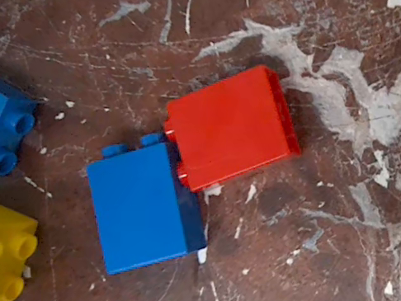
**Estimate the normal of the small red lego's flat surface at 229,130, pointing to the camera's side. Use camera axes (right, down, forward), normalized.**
(-0.45, -0.04, -0.89)

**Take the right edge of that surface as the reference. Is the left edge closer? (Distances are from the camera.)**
No

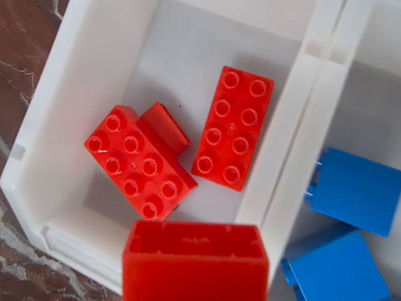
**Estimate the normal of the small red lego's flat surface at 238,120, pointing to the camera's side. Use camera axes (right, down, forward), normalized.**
(-0.20, -0.04, -0.98)

